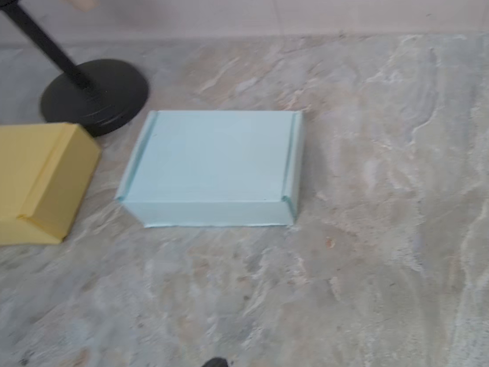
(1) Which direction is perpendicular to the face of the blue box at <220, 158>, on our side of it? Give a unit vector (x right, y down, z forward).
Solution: [-0.33, -0.51, -0.79]
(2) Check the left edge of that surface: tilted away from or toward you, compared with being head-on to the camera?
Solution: Away.
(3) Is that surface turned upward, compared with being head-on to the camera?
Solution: Yes.
